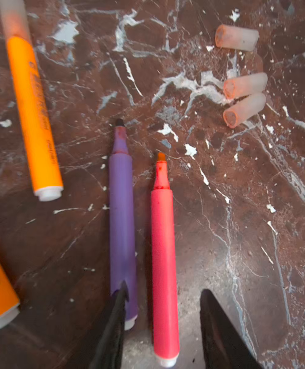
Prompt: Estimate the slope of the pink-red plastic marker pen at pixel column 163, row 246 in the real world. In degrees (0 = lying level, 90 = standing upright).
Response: 1 degree

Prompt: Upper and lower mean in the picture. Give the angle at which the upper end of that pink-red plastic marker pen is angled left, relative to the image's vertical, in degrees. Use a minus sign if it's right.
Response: 2

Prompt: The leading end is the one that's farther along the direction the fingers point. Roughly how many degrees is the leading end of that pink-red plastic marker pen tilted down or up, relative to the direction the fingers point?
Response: 53 degrees up

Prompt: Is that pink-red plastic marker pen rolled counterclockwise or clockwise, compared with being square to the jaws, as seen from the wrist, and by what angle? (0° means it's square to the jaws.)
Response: 3 degrees counterclockwise

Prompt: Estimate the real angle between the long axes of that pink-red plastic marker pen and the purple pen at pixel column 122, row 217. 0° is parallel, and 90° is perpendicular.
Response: 1 degree

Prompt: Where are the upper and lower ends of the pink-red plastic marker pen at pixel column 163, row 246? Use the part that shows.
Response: column 159, row 152 and column 168, row 367

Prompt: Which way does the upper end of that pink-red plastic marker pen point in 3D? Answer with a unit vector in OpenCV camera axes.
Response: x=-0.03, y=-0.98, z=0.17

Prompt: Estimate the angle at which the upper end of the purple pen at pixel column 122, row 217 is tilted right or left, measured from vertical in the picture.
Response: 2 degrees left

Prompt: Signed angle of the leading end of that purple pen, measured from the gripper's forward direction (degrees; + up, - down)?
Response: 53

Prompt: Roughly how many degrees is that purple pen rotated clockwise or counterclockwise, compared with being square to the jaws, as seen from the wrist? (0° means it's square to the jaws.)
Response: 4 degrees counterclockwise

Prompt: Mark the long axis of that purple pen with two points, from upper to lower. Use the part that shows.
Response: column 119, row 118 and column 126, row 330

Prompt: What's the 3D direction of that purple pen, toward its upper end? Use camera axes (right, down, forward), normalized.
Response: x=-0.06, y=-0.98, z=0.17

